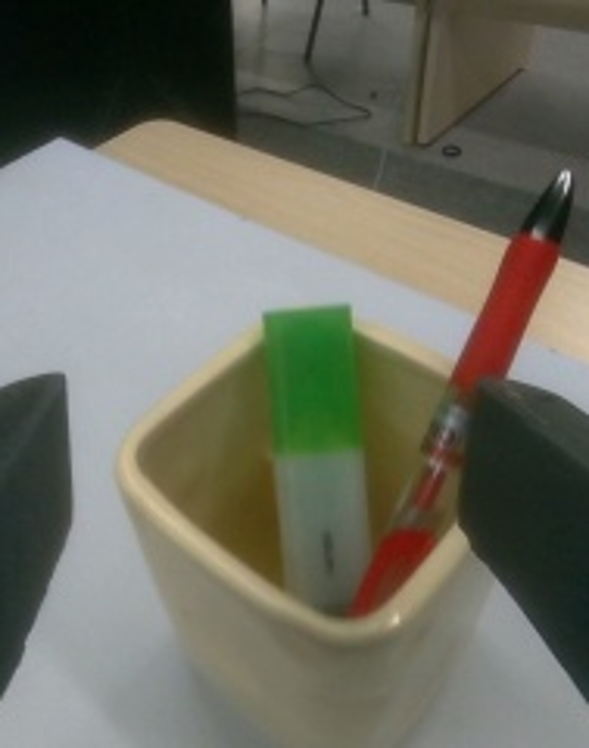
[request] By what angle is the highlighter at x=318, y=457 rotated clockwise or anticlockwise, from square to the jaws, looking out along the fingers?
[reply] 5° anticlockwise.
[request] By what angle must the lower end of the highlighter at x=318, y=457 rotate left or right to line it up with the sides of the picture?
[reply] Turn it 4° left.
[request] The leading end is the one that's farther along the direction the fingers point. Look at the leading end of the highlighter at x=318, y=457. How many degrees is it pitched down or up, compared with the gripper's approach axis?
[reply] 75° up.
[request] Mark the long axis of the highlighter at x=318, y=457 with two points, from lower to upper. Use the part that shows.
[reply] x=329, y=612 and x=307, y=309
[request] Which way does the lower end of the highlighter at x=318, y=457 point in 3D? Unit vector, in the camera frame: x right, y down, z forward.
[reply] (0.08, 1.00, 0.06)
